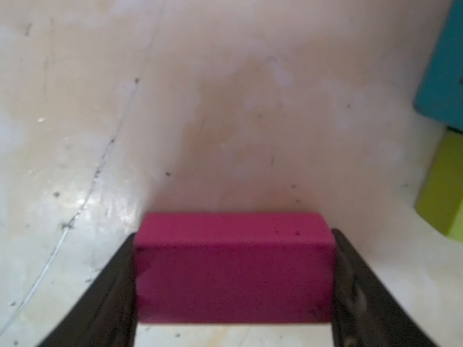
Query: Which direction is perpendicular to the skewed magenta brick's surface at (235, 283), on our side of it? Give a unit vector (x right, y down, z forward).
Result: (0.04, 0.37, -0.93)
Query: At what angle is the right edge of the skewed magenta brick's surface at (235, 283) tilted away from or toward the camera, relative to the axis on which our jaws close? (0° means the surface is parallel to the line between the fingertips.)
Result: Away from the camera by 1°.
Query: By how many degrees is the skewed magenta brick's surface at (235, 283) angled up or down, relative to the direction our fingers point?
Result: Up by 20°.
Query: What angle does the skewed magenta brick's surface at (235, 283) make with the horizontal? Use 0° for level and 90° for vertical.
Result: 2°.
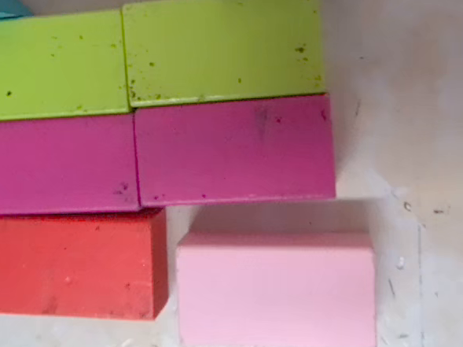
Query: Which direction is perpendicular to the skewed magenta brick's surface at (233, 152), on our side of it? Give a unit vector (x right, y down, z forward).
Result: (-0.17, 0.17, -0.97)
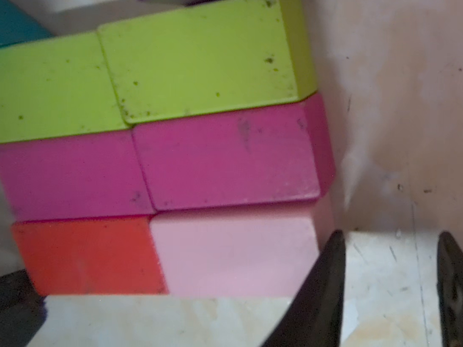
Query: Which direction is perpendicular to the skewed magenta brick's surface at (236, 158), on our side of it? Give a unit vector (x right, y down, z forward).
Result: (-0.55, 0.42, -0.72)
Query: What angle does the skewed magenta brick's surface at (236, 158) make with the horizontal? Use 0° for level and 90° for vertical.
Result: 1°.
